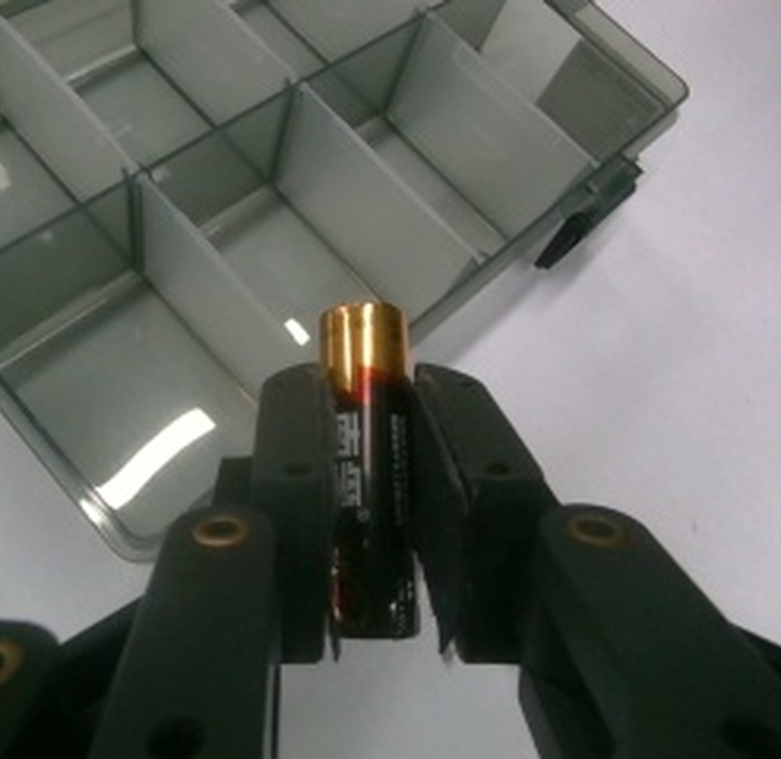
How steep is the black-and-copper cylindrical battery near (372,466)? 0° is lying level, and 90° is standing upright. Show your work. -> Ends: upper (366,304); lower (378,637)
Axis, lower to upper (right, down, forward): [-0.04, -0.97, 0.22]
Up: [0.33, -0.34, -0.88]
Result: 7 degrees
